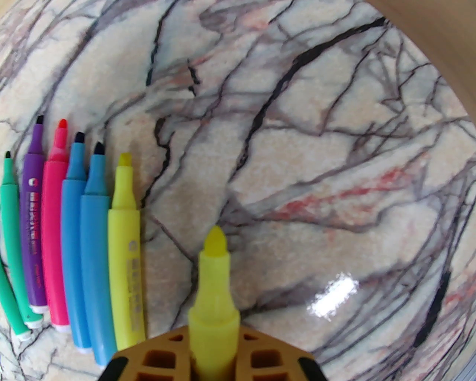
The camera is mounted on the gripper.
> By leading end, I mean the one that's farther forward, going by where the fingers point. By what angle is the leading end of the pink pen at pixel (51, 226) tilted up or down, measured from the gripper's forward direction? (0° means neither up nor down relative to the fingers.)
58° up.
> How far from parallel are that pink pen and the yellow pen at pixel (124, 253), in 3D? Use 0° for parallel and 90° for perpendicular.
1°.
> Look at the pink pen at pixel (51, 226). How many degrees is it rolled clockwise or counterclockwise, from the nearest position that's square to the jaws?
3° clockwise.
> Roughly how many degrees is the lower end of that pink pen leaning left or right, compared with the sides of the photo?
0°.
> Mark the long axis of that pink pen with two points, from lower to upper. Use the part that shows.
(61, 331) and (62, 119)
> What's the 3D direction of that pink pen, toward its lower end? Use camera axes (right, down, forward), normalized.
[-0.03, 1.00, -0.09]
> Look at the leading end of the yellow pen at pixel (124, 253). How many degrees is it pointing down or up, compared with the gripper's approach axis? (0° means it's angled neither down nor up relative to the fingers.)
58° up.
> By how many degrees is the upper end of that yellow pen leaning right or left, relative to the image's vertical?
1° left.
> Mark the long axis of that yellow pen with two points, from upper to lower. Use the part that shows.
(127, 153) and (132, 350)
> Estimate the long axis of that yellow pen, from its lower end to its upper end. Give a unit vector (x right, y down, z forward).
[0.00, -1.00, 0.10]
